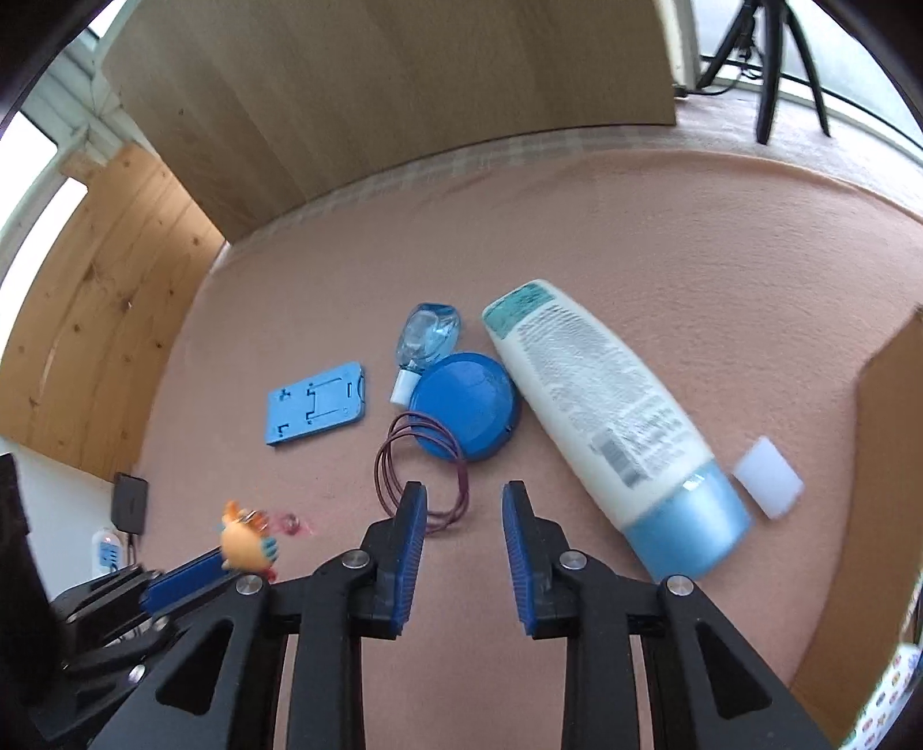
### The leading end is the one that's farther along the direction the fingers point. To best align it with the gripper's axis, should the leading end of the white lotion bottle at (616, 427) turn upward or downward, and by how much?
turn it down by 39°

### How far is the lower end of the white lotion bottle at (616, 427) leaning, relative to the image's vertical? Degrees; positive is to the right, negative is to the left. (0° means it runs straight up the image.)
35

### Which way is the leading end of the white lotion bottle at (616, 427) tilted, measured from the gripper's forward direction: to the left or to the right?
left

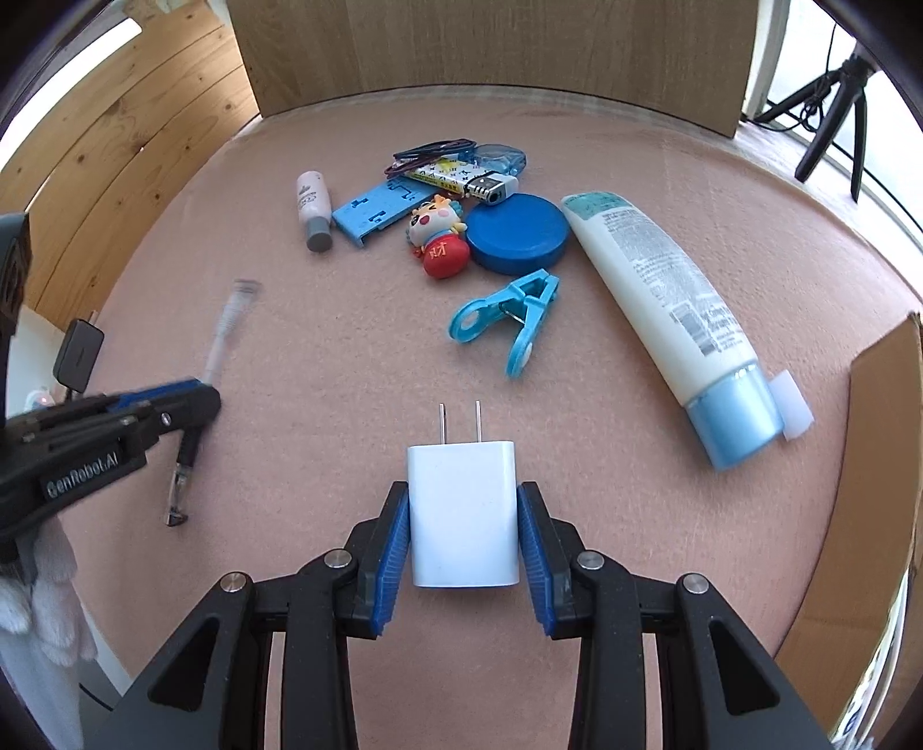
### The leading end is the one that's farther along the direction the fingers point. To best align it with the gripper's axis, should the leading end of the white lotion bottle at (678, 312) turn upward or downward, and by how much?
turn it down by 51°

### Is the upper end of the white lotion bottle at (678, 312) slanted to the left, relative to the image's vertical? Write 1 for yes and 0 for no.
1

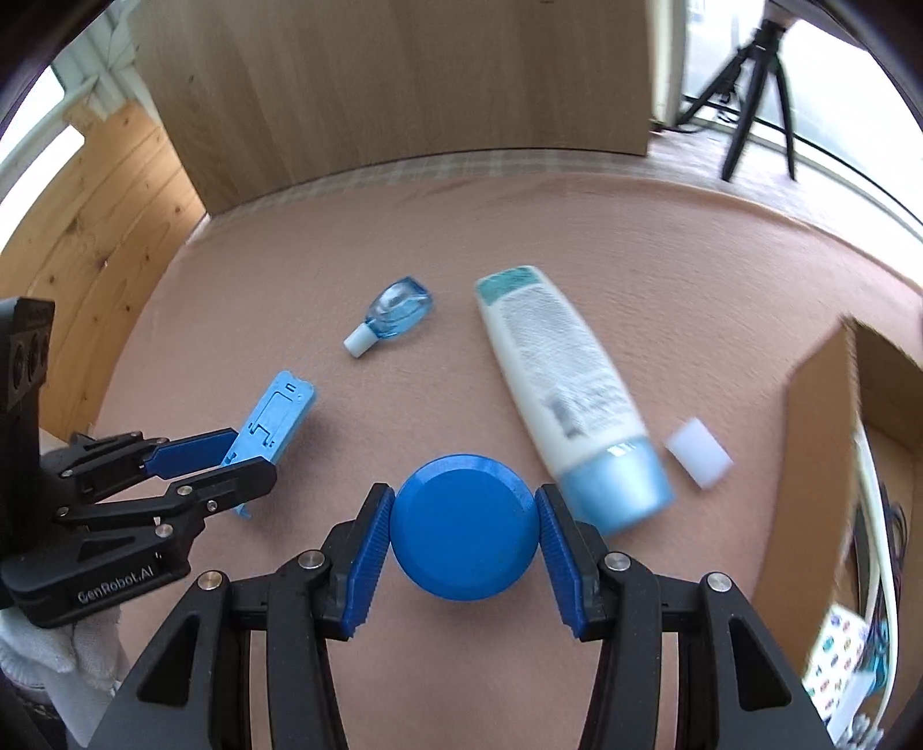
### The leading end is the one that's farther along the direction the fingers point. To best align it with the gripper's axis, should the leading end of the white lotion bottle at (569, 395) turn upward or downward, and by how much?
turn it down by 42°

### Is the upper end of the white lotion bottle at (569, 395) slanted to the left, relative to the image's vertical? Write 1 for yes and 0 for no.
1

